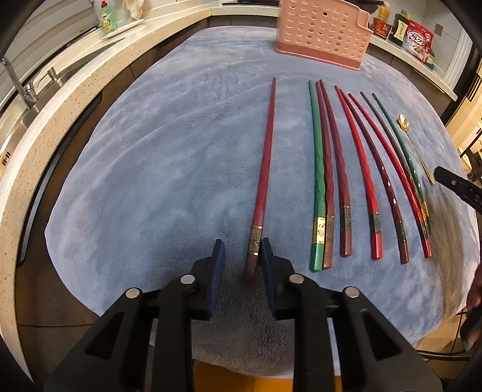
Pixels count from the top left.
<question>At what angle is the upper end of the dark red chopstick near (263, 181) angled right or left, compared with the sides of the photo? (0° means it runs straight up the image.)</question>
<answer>right by 7°</answer>
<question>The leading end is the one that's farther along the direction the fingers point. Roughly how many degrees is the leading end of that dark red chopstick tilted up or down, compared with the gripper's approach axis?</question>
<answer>up by 50°</answer>
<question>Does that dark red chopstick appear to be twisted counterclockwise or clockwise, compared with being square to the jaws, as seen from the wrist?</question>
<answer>clockwise</answer>
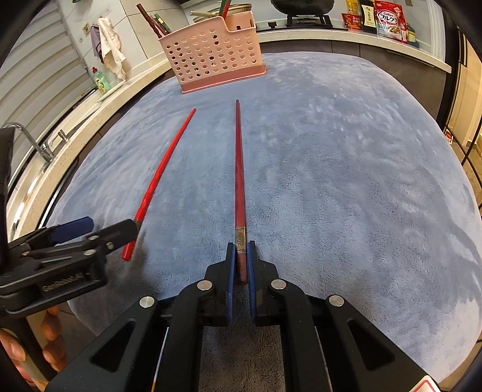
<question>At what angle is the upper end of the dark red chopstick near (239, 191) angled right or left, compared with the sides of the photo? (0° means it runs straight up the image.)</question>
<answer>left by 2°</answer>
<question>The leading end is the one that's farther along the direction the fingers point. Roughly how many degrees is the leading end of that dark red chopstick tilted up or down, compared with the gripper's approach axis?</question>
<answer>up by 40°</answer>
